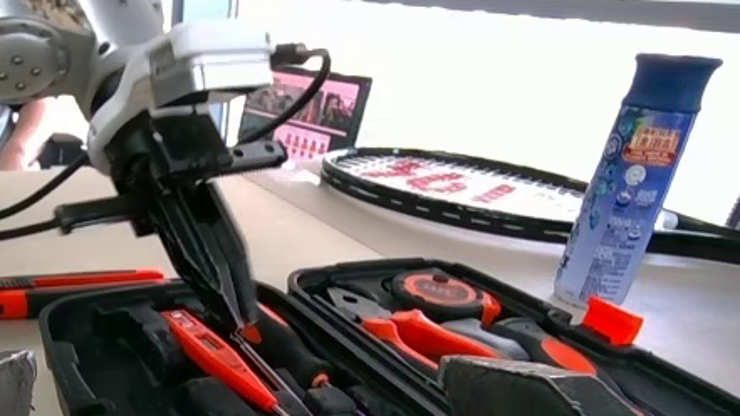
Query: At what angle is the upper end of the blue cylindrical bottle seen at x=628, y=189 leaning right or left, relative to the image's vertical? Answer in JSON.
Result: {"direction": "right", "degrees": 21}
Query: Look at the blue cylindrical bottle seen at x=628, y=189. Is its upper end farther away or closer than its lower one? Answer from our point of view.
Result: Closer.
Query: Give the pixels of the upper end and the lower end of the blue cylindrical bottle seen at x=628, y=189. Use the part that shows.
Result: x=681, y=55 and x=583, y=306
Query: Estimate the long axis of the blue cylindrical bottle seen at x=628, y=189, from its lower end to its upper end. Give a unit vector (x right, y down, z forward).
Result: [0.17, -0.95, -0.24]
